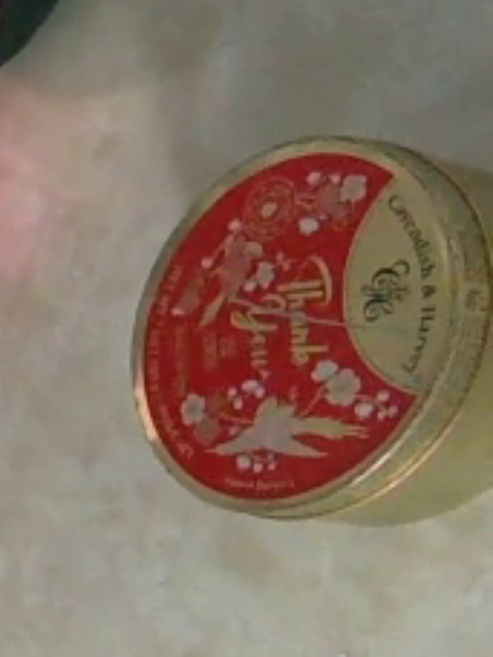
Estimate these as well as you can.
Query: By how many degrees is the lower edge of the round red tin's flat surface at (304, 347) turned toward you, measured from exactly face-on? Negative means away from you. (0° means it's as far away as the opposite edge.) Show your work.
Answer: Normal (right, down, forward): [-0.68, -0.17, -0.71]
Result: 12
